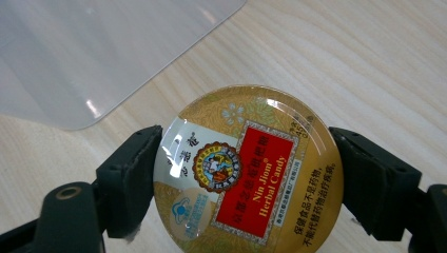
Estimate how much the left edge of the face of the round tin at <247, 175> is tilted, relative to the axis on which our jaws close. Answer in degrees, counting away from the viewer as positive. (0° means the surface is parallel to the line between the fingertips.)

2

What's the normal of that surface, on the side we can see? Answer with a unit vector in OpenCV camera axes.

x=-0.03, y=-0.11, z=-0.99

